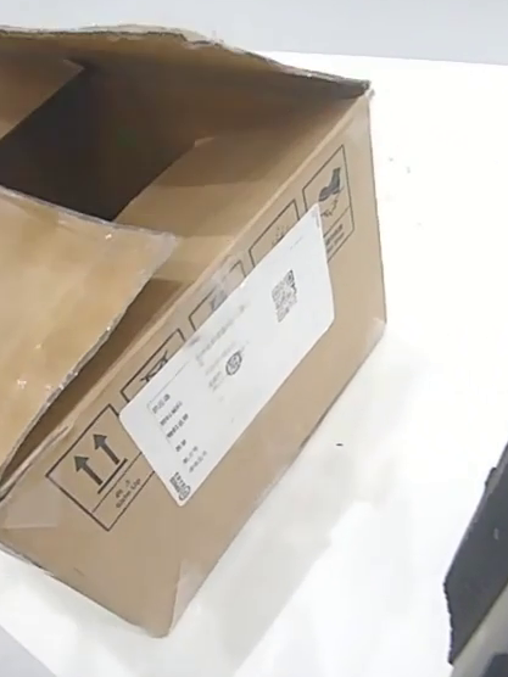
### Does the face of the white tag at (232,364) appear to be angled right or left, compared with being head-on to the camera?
right

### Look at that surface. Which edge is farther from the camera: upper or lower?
lower

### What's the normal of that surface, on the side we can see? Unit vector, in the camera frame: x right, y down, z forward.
[0.75, 0.37, -0.54]

